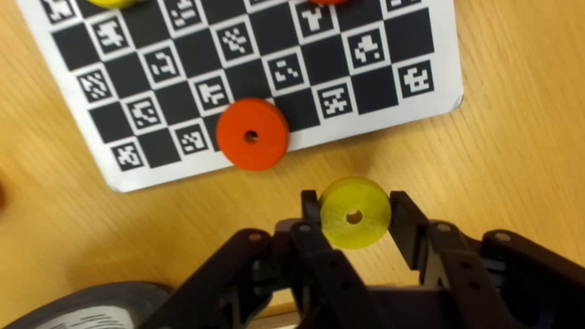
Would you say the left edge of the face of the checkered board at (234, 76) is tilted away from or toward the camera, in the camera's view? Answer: Away
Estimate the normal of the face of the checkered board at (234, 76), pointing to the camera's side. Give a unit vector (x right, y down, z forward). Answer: (-0.09, 0.34, -0.94)
